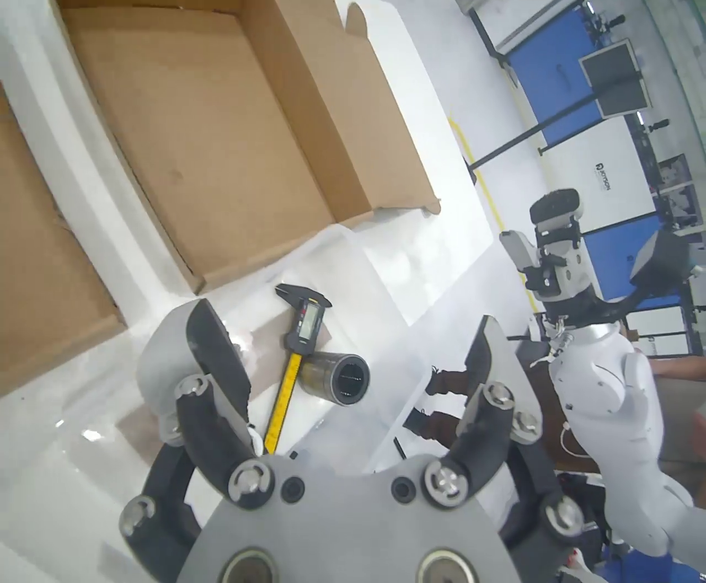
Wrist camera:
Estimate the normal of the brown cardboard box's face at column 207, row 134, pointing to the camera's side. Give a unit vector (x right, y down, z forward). [0.60, -0.15, -0.79]
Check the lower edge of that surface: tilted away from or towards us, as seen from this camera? towards
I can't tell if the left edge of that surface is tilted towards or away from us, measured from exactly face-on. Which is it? towards
